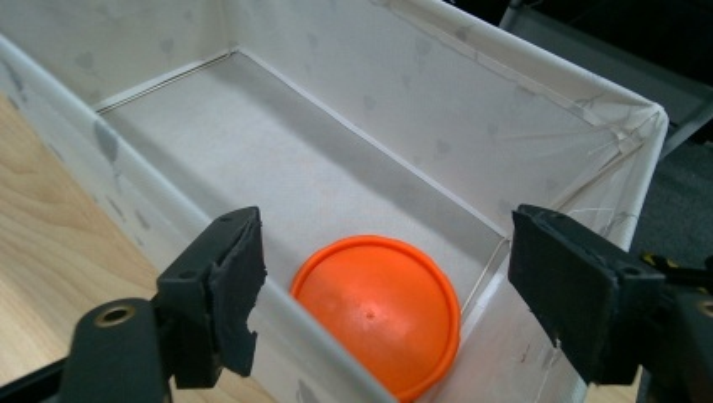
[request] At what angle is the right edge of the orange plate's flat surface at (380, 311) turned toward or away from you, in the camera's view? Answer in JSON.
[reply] {"direction": "away", "degrees": 11}
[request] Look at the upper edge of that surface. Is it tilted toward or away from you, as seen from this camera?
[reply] away
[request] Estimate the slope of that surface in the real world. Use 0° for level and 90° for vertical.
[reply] 2°
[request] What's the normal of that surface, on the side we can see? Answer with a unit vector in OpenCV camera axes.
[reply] [0.13, -0.54, -0.83]
